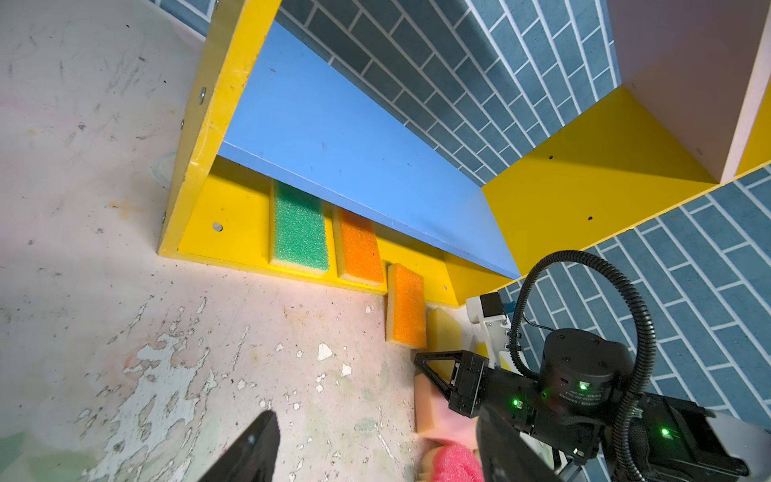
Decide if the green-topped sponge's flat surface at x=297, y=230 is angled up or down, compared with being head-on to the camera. up
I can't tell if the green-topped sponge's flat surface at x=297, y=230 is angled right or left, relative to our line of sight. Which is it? right
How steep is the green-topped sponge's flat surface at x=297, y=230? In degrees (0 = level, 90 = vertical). 2 degrees
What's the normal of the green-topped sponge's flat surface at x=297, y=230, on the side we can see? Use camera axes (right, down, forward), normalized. (0.65, -0.50, -0.57)
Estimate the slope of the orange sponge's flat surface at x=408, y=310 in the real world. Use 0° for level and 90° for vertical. 9 degrees
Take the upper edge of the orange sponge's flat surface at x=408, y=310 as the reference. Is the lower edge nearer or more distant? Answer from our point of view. nearer
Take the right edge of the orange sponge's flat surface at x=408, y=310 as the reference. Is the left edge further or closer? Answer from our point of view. closer
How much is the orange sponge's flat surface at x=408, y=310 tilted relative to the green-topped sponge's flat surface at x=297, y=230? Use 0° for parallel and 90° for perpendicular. 8 degrees
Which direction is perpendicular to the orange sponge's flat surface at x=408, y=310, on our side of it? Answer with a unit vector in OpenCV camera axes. (0.67, -0.38, -0.64)
